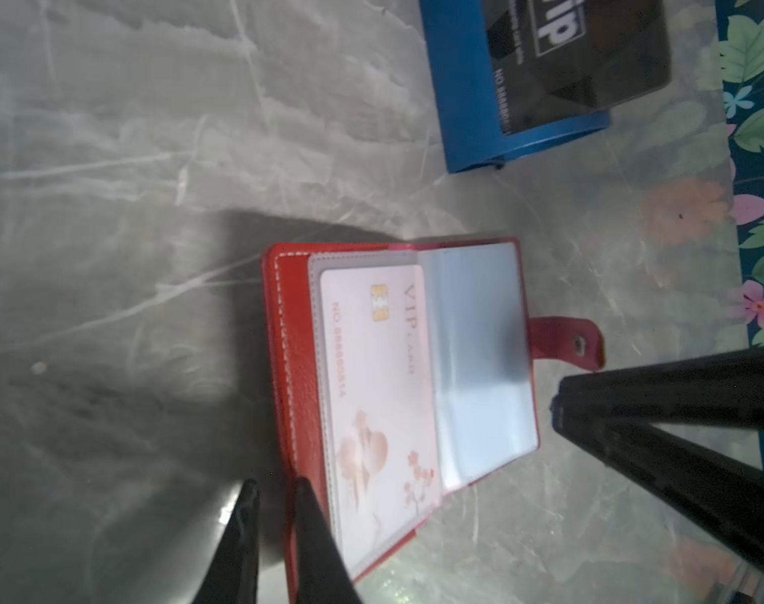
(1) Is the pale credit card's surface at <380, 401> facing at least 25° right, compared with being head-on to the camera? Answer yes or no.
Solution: Yes.
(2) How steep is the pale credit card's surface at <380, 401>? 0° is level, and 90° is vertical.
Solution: 5°.
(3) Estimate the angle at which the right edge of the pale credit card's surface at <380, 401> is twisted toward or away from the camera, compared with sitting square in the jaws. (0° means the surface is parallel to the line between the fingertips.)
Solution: 33° away from the camera.
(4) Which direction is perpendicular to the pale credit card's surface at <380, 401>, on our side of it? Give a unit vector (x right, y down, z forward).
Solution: (0.75, -0.03, -0.66)
